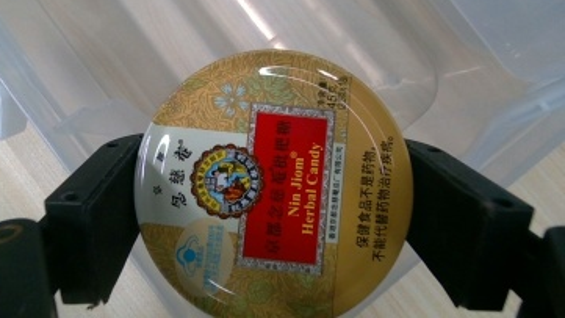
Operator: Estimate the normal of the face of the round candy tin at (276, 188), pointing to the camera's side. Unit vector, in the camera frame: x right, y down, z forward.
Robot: x=0.10, y=0.05, z=-0.99
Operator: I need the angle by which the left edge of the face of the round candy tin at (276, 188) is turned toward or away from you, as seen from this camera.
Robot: toward by 5°
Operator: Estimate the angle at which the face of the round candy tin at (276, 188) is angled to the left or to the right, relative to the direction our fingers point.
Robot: left by 3°
